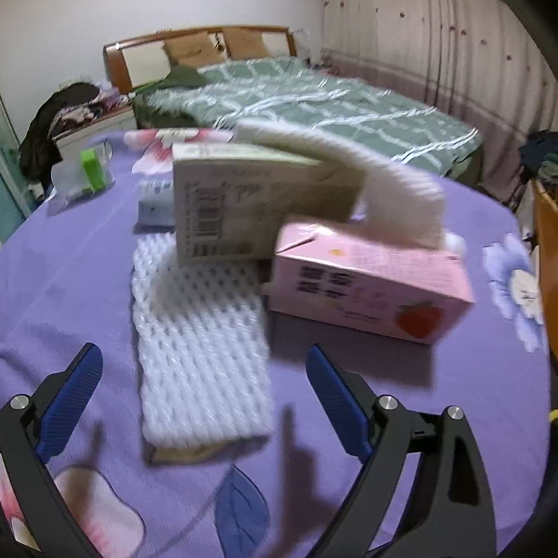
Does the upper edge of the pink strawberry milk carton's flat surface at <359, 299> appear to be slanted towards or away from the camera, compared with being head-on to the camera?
towards
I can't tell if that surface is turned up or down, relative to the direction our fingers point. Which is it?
down
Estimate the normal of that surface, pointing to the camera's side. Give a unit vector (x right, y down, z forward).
(-0.19, 0.69, -0.70)
